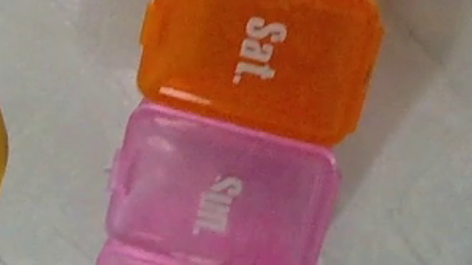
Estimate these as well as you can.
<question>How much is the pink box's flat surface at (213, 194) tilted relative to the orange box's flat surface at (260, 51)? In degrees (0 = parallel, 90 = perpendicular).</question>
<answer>1°</answer>
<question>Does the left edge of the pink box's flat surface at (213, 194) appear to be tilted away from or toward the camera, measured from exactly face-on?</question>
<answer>away from the camera</answer>
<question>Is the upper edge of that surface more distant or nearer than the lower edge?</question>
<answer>nearer</answer>
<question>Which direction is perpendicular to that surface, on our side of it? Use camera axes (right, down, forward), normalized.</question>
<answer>x=-0.09, y=0.47, z=-0.88</answer>
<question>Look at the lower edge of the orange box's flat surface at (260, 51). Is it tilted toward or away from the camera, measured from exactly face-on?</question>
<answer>away from the camera</answer>
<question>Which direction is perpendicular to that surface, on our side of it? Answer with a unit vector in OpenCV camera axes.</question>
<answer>x=-0.09, y=0.45, z=-0.89</answer>
